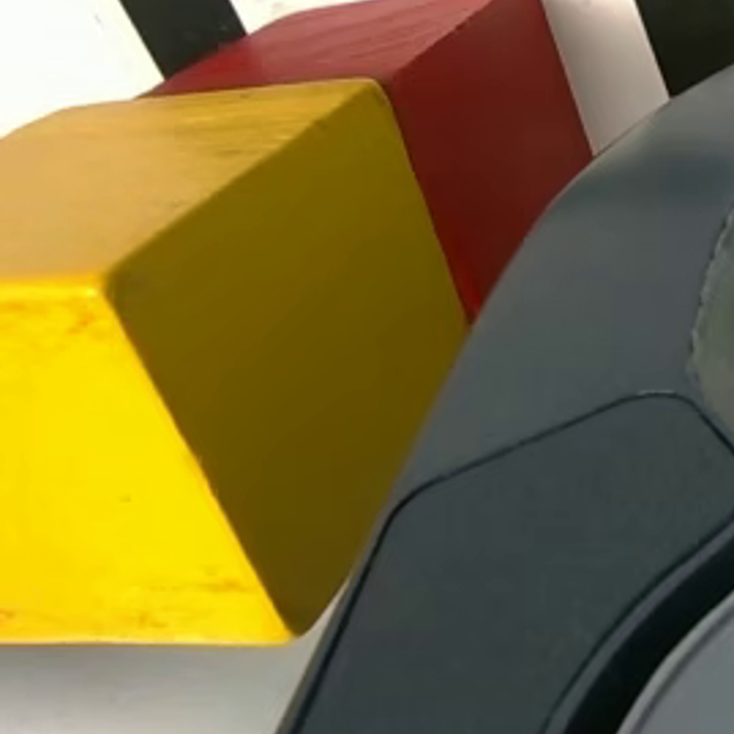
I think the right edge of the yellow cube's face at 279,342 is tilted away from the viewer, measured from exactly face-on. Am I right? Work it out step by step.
Normal (right, down, forward): (0.80, -0.03, -0.60)
Result: Yes
